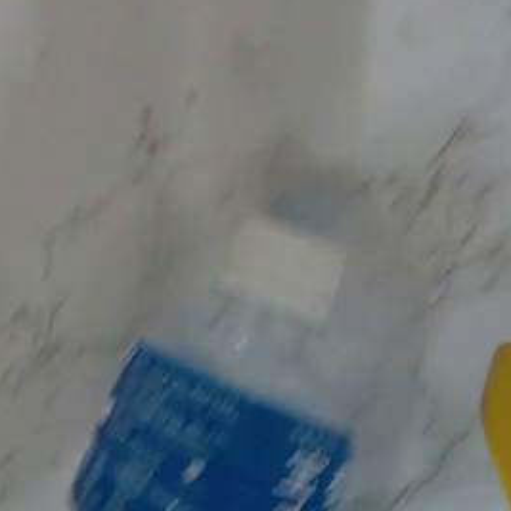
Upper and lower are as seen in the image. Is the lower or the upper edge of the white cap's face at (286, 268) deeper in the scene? The lower edge.
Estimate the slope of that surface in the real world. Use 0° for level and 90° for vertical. 1°.
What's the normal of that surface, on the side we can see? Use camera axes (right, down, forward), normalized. [-0.14, 0.24, -0.96]
